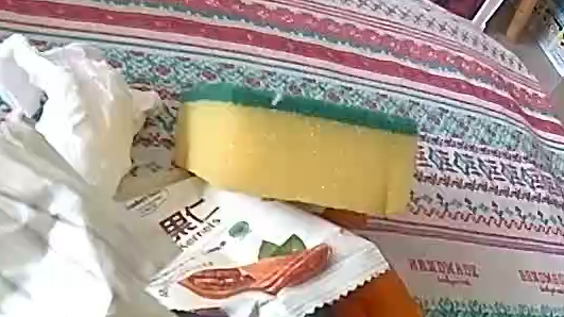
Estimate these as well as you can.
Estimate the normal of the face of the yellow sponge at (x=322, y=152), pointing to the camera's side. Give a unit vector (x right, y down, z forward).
(0.32, 0.08, -0.95)

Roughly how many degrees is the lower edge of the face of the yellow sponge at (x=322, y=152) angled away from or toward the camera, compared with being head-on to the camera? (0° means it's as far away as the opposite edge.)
4 deg away

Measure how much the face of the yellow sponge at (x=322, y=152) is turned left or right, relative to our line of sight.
22 deg right

